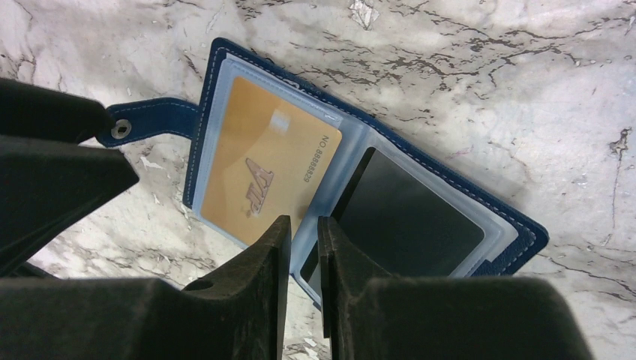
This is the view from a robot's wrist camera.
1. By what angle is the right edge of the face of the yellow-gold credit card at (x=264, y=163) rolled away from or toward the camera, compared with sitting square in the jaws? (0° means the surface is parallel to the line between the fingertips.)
23 degrees toward the camera
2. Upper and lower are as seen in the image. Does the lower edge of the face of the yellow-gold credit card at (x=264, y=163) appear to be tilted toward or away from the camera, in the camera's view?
Away from the camera
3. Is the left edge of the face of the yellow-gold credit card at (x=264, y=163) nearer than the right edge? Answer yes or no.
No
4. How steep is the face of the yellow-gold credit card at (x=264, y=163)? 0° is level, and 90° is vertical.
1 degree
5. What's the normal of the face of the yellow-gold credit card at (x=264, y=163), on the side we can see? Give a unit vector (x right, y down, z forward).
x=-0.39, y=0.36, z=-0.85
